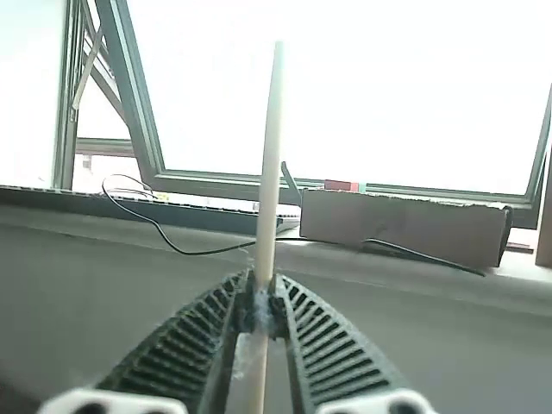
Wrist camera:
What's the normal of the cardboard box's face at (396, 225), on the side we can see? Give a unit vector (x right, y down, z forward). x=-0.42, y=0.07, z=-0.91
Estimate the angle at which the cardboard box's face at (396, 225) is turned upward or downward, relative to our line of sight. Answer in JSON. {"direction": "down", "degrees": 6}
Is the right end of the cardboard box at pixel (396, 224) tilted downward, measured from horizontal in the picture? yep
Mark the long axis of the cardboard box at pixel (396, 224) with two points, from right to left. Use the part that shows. (508, 244) and (300, 208)
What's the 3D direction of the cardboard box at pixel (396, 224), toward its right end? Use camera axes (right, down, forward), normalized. x=0.90, y=0.16, z=-0.40
